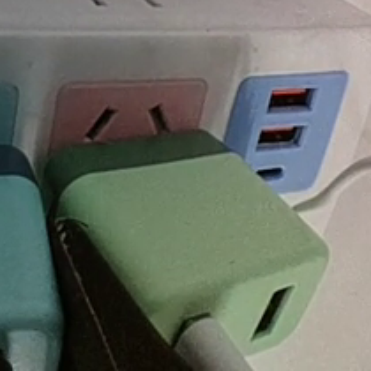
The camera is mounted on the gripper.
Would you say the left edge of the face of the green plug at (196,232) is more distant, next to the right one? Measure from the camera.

no

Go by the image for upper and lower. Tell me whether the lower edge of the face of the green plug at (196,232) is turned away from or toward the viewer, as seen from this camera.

toward

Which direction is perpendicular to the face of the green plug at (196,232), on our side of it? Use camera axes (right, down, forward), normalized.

[0.22, -0.79, -0.57]

